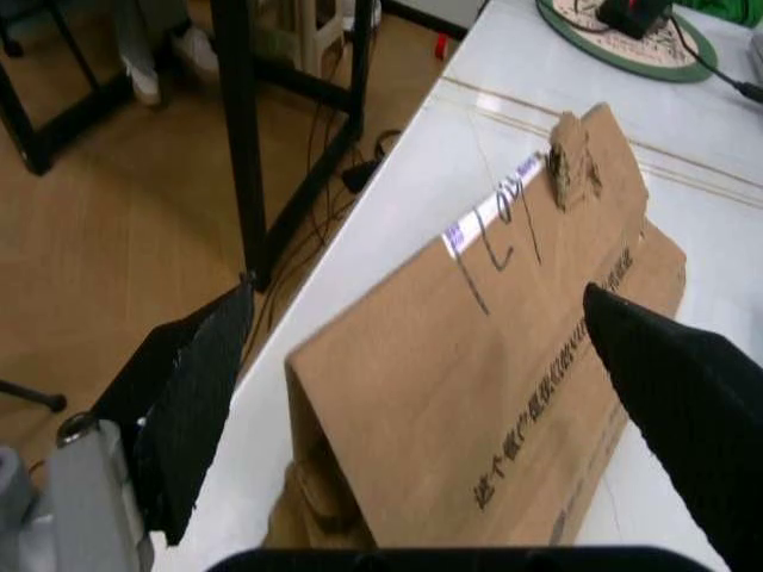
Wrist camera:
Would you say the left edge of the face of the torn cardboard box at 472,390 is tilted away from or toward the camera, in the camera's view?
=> toward
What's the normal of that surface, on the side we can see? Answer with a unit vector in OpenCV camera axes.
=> [0.48, -0.25, -0.84]
